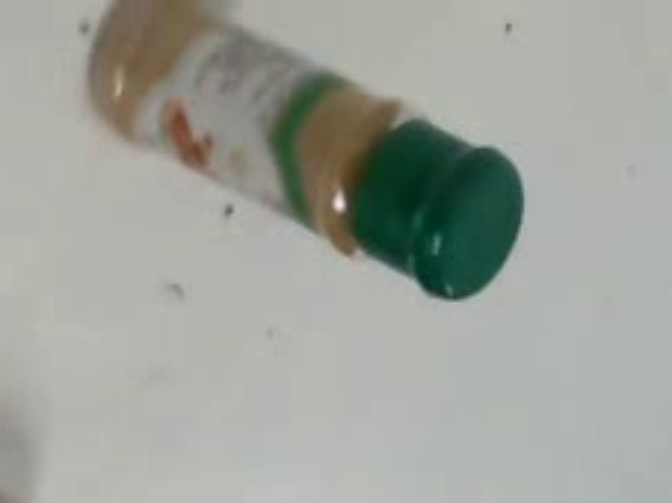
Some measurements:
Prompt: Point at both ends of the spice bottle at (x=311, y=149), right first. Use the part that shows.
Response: (x=511, y=246) and (x=94, y=45)

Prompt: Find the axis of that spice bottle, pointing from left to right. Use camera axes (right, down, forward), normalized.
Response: (0.76, 0.36, -0.54)

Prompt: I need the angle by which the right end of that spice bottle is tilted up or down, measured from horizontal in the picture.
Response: 26 degrees down

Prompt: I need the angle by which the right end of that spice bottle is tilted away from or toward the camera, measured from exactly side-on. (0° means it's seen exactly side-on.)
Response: 35 degrees toward

